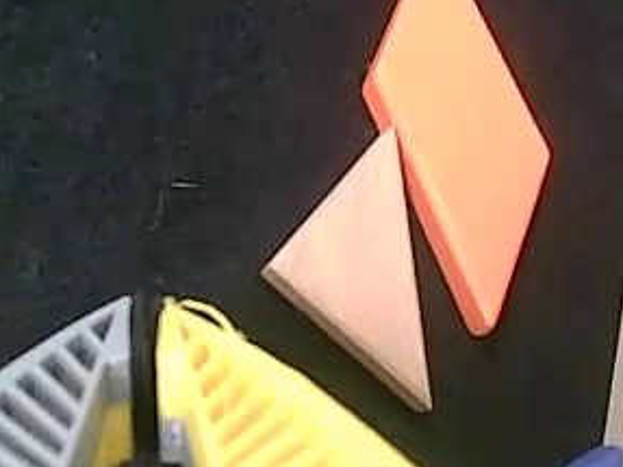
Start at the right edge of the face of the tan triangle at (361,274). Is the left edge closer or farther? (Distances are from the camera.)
closer
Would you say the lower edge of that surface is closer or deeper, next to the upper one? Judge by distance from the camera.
closer
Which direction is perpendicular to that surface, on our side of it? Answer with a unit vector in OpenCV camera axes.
[0.30, -0.22, -0.93]
